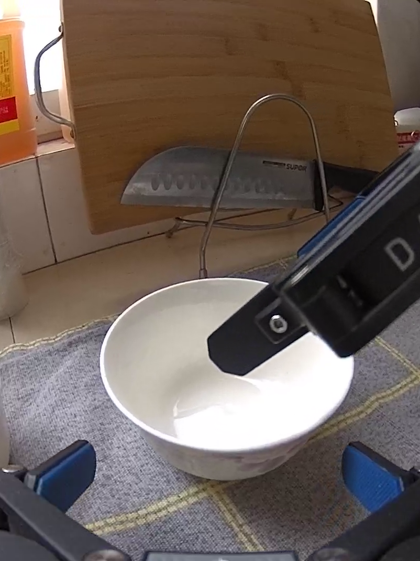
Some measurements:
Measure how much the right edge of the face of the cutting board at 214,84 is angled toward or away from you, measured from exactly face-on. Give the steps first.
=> Normal (right, down, forward): (0.45, 0.13, -0.88)
Result: 29° away from me
